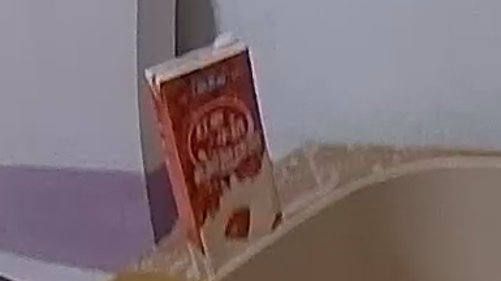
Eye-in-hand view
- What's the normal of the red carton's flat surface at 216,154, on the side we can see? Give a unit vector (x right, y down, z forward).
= [0.34, 0.19, -0.92]
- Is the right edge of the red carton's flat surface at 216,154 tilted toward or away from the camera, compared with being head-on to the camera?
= away
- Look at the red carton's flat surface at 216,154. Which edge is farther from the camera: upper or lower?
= lower
